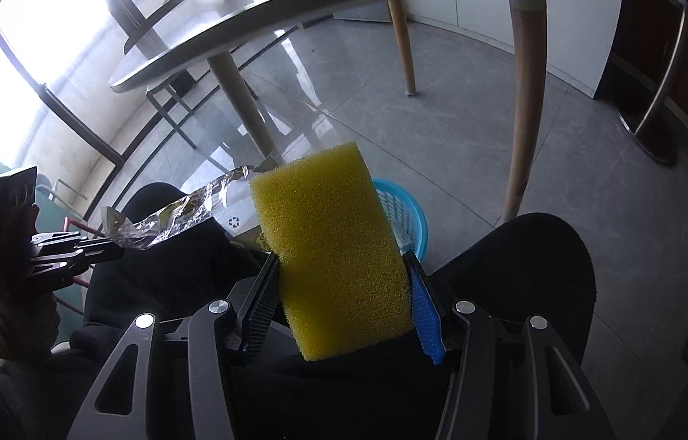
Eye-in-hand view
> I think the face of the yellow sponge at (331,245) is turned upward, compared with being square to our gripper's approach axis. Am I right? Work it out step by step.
Normal (right, down, forward): (-0.07, -0.19, -0.98)
Fingers: (-0.01, -0.35, 0.94)
Result: Yes
